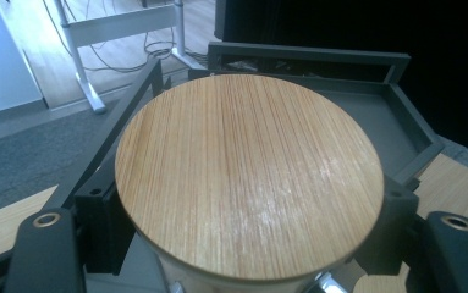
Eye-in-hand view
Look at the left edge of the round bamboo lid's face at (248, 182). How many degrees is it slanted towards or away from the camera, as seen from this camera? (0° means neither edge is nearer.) 7° towards
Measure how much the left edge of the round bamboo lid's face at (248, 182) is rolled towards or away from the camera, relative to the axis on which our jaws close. 1° away
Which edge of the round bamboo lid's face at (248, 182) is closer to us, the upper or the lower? lower
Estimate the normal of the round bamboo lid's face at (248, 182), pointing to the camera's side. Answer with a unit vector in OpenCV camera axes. x=0.06, y=-0.68, z=-0.73
